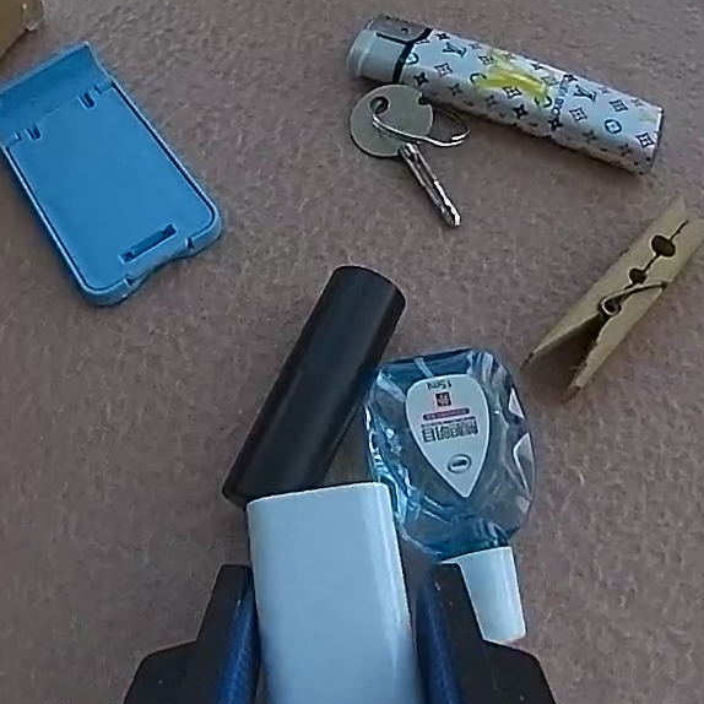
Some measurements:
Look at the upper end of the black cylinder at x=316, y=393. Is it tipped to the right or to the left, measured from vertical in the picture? right
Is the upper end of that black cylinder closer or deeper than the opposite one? deeper
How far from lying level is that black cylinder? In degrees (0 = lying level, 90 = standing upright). 2°
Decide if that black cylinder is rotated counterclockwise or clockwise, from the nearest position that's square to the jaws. CW
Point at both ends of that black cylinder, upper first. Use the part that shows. x=374, y=272 and x=259, y=514
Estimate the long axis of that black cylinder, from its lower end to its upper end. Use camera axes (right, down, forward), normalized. x=0.39, y=-0.84, z=0.37
